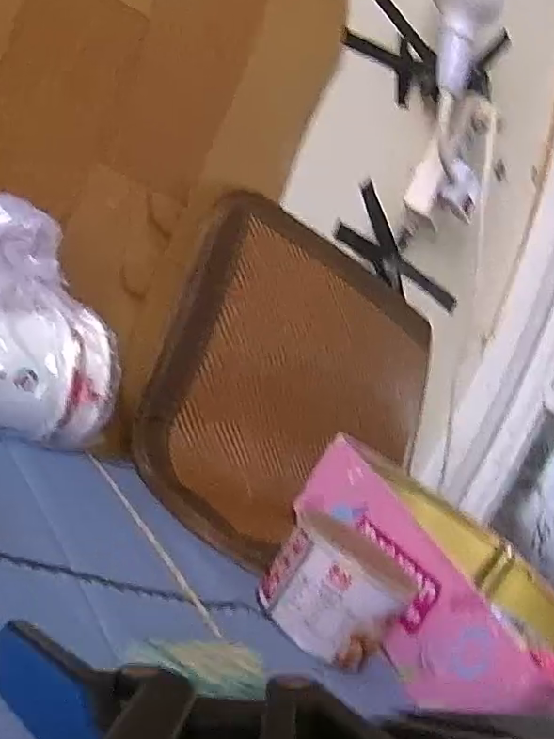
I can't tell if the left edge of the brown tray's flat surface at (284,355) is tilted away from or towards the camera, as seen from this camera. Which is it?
Towards

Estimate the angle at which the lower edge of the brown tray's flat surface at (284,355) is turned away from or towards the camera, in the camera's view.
Away by 12°

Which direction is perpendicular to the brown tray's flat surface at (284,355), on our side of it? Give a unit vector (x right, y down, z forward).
[0.68, 0.17, -0.72]

